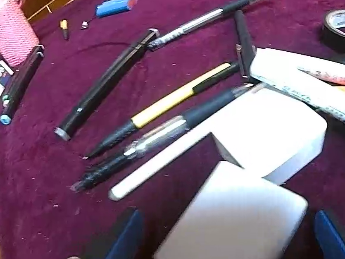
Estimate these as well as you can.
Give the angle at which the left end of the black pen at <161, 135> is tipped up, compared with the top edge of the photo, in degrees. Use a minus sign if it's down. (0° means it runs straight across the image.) -31
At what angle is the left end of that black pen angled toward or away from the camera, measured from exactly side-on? Away from the camera by 5 degrees
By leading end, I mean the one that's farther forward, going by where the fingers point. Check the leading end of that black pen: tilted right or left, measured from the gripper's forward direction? Right
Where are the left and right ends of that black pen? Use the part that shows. <73, 192> and <252, 82>
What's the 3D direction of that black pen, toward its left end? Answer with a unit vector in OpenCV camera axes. [-0.86, 0.51, 0.02]
